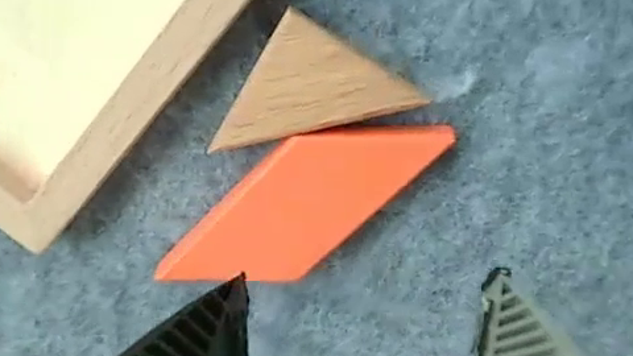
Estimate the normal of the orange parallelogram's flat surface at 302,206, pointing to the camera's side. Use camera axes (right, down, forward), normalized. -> x=0.00, y=0.37, z=-0.93
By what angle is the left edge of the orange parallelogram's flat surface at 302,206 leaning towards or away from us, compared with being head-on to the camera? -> Away by 2°
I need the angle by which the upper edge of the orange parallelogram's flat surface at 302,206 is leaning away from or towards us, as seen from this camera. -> Towards by 24°
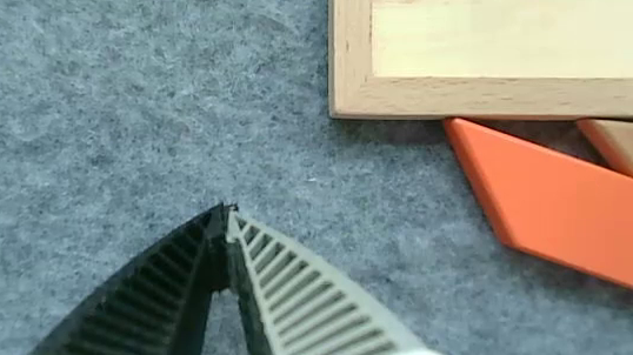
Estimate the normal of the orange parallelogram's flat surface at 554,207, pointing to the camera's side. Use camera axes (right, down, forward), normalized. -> x=0.09, y=0.01, z=-1.00
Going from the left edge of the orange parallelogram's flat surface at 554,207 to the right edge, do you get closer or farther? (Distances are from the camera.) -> Farther
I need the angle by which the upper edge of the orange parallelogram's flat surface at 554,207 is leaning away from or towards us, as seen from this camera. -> Towards by 3°
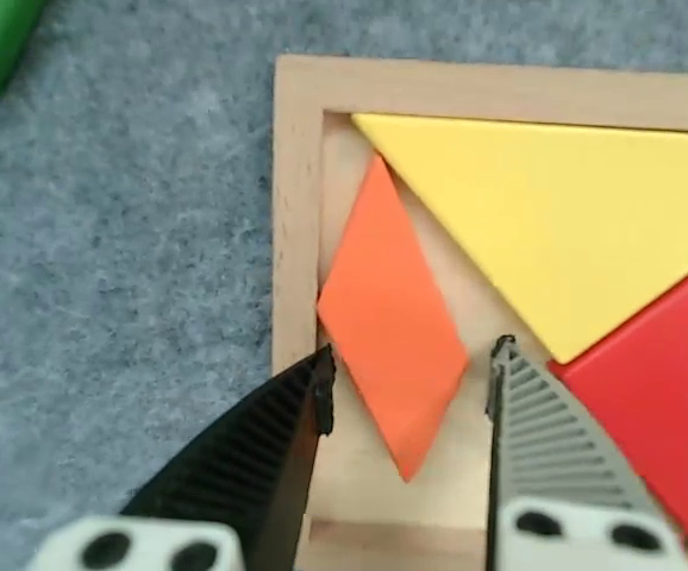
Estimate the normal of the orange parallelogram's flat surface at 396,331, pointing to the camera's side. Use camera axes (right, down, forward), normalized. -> x=0.04, y=0.28, z=-0.96
